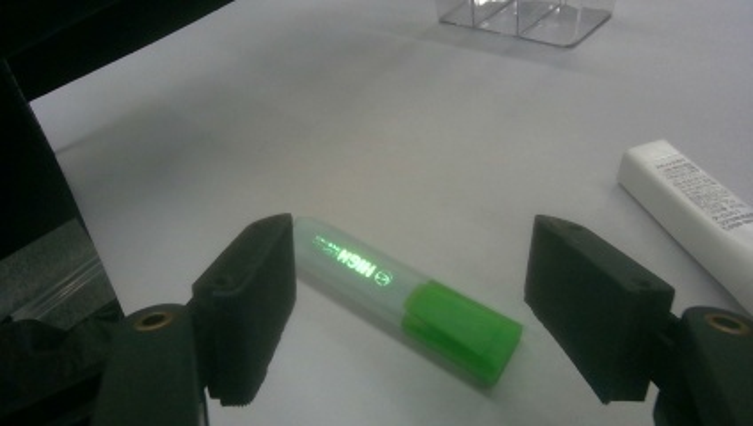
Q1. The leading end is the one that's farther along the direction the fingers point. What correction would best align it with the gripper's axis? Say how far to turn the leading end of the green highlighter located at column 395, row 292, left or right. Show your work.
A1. Ends: left column 289, row 232; right column 510, row 357
Axis, right to left (right, down, forward): [-0.75, -0.32, 0.58]
Fingers: [-0.01, -0.31, 0.95]
Result: turn it 49 degrees right

